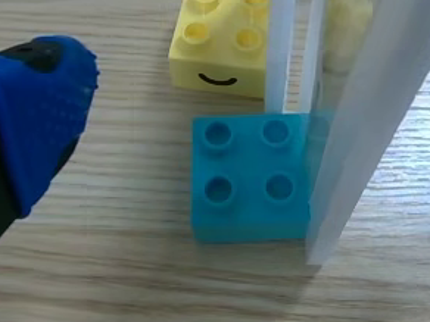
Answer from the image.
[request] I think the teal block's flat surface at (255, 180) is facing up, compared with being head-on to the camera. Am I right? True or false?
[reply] True.
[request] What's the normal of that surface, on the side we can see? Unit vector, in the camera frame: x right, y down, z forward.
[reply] [-0.07, -0.34, -0.94]
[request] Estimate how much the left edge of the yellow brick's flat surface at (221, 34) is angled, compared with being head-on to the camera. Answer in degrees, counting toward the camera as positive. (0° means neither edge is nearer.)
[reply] -5
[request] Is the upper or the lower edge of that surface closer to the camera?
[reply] Lower.
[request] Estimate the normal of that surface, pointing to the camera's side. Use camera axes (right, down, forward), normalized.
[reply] [-0.10, -0.21, -0.97]
